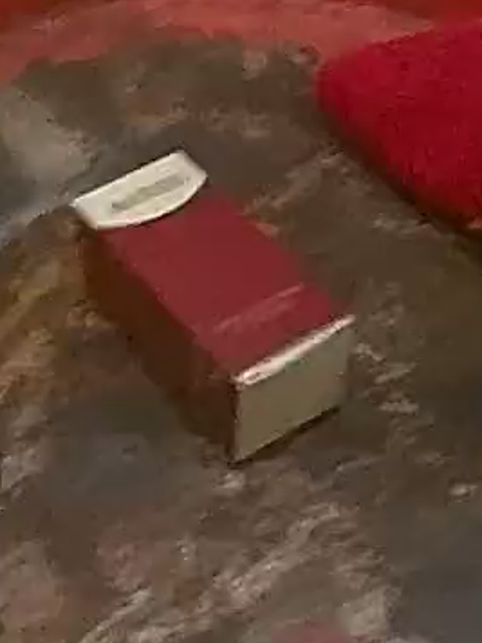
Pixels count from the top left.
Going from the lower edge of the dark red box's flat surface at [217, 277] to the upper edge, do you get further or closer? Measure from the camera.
further
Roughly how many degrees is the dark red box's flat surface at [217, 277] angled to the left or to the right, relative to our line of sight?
0°
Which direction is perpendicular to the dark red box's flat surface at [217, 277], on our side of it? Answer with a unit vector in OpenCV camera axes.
(0.02, -0.65, -0.76)
